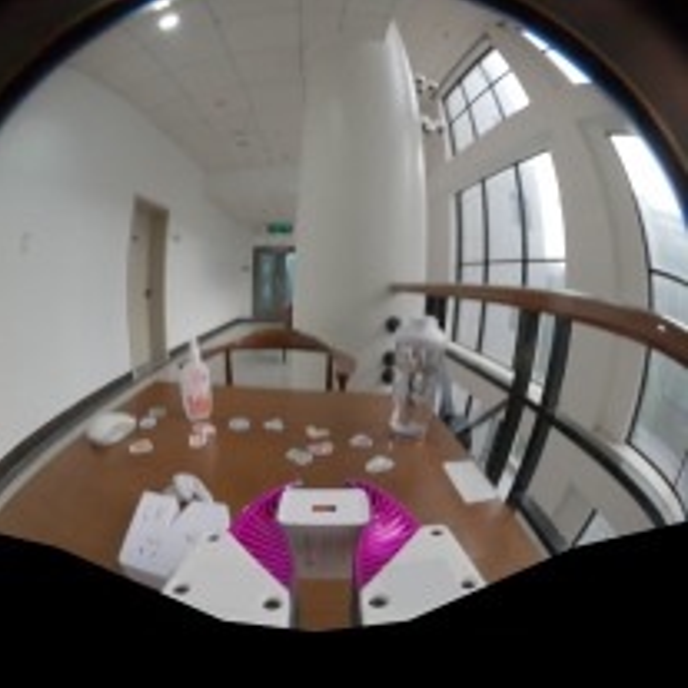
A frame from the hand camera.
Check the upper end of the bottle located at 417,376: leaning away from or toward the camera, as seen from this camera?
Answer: Toward the camera.
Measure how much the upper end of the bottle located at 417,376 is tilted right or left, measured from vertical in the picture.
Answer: 7° right.
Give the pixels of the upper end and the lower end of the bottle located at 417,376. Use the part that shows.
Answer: 422,316 and 408,435
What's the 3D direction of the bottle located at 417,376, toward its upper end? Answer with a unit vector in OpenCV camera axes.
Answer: x=0.04, y=-0.98, z=-0.19
